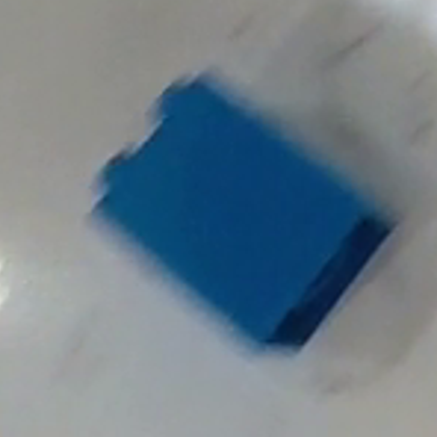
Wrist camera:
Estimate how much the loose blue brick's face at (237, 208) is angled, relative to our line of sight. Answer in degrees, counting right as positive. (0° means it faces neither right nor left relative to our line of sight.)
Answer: -16
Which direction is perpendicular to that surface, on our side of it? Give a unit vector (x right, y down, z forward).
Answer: [-0.29, -0.13, -0.95]
